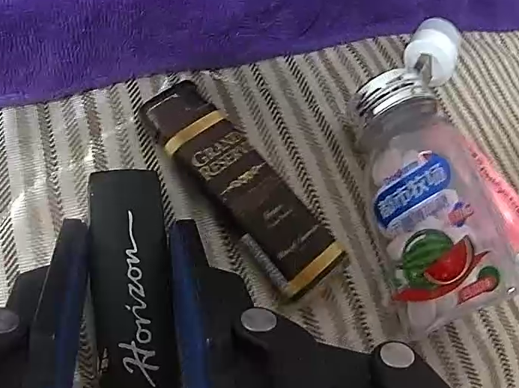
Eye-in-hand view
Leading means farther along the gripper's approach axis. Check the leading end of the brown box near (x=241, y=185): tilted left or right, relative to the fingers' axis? left
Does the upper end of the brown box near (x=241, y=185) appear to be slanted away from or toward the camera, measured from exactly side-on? away
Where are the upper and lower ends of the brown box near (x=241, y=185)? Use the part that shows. (x=157, y=90) and (x=322, y=280)
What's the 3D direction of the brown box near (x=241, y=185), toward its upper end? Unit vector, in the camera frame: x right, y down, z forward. [-0.65, -0.74, 0.15]
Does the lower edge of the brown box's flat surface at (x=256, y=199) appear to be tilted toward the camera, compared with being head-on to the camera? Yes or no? yes
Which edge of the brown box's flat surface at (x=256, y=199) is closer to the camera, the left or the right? left
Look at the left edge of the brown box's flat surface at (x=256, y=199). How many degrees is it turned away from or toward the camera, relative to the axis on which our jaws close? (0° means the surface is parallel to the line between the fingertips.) 1° away
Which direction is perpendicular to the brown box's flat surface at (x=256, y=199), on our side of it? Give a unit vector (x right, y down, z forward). [0.25, -0.40, -0.88]
